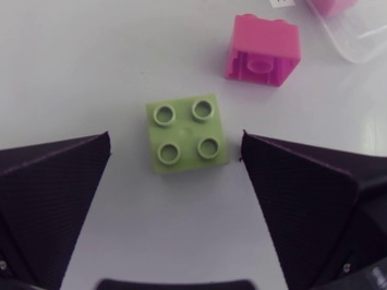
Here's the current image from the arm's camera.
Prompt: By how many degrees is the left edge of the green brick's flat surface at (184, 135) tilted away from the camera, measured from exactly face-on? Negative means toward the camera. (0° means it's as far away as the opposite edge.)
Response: 0

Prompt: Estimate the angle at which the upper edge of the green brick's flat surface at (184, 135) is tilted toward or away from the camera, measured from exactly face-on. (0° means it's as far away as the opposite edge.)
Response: 6° away from the camera.

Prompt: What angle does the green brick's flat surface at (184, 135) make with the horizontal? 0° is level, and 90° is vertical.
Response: 5°.

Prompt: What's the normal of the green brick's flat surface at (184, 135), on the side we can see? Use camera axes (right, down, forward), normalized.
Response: (0.03, -0.07, -1.00)

